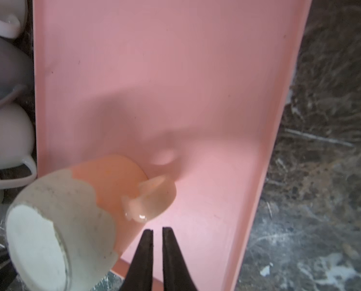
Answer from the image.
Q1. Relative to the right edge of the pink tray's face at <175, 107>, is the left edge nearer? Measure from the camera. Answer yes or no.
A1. no

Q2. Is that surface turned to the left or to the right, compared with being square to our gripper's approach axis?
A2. to the left

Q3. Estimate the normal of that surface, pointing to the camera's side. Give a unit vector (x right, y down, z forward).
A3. (-0.28, 0.16, -0.95)

